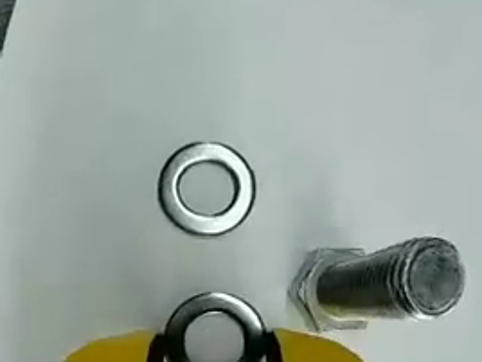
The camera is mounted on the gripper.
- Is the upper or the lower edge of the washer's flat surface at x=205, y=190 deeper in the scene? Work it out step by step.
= Normal (right, down, forward): (0.11, -0.31, -0.94)
Result: Upper.
